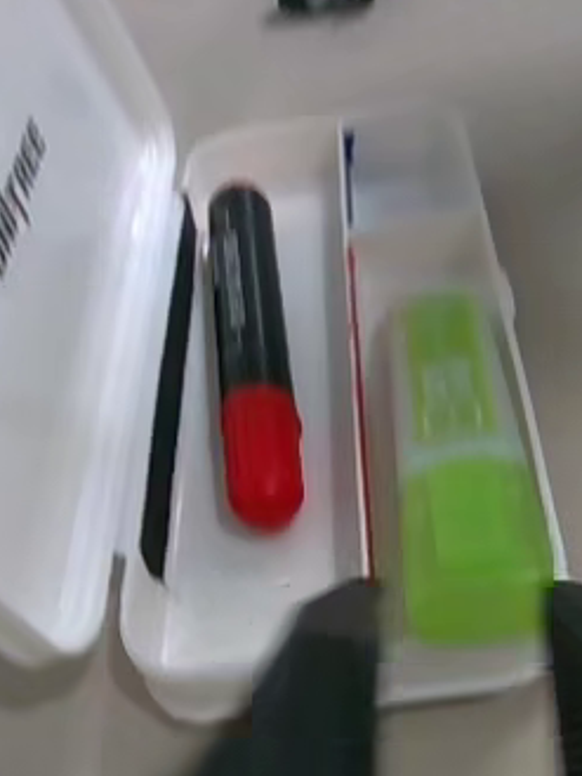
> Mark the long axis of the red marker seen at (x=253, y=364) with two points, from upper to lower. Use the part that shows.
(x=233, y=185) and (x=271, y=532)
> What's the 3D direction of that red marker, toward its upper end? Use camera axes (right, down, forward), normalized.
x=-0.09, y=-0.67, z=0.74
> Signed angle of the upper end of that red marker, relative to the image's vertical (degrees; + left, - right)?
6
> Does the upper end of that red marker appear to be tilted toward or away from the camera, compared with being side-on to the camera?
Away
